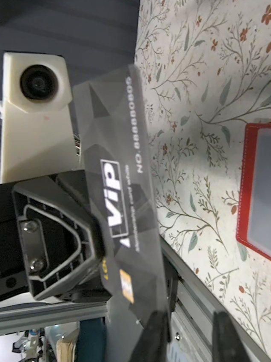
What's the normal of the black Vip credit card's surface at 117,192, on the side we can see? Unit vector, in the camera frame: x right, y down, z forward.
(-0.83, 0.24, -0.51)

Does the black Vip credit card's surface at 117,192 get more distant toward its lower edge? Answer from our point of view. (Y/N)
Y

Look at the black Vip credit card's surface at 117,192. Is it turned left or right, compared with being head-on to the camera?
left

